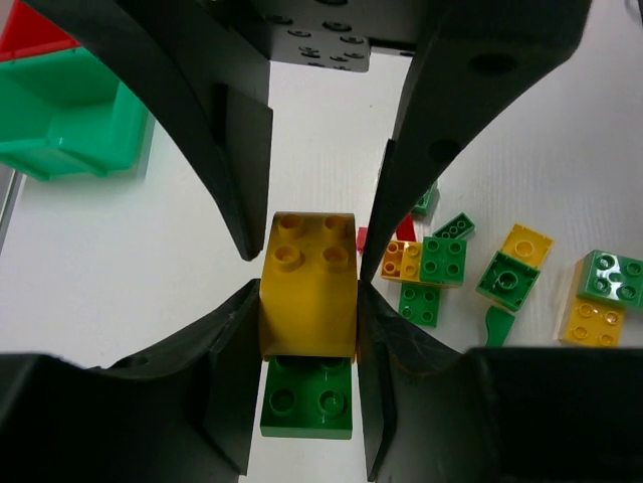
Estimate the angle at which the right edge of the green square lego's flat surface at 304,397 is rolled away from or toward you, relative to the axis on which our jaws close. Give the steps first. Normal (right, down, forward): [-0.03, -0.39, -0.92]
Line between the fingertips: [1.00, -0.01, -0.01]
Result: Toward by 1°.
